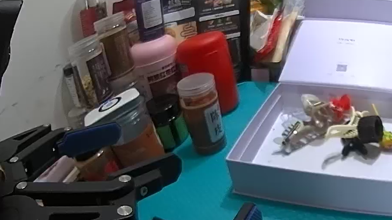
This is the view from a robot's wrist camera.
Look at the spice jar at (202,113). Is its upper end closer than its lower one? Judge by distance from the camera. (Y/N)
Y

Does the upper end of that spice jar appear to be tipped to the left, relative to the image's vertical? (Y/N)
Y

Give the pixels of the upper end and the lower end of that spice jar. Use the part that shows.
(193,74) and (212,153)

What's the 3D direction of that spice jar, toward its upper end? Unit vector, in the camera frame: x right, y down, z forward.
[-0.24, -0.89, -0.39]

